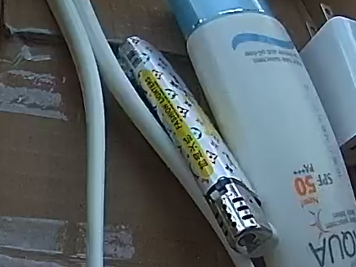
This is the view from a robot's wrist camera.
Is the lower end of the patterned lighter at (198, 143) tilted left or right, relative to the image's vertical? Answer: Right.
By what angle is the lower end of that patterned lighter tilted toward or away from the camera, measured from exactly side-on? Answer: Toward by 35°.
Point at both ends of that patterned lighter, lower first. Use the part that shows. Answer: (260, 255) and (127, 37)
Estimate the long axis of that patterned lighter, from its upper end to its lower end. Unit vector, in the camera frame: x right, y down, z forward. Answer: [0.44, 0.70, -0.57]
